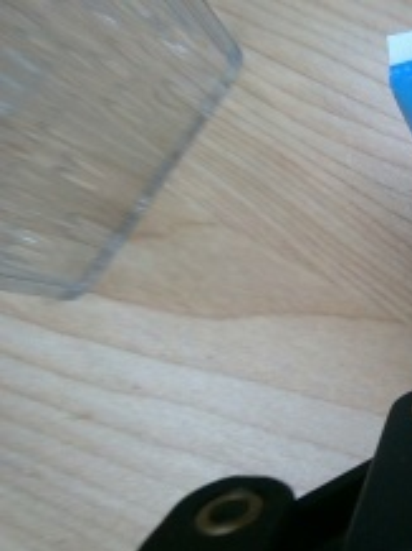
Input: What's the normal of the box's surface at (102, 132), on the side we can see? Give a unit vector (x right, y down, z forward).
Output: (0.72, 0.49, -0.49)
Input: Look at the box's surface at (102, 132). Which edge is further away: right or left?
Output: The right edge.
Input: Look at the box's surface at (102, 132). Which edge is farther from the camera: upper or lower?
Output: The lower edge.
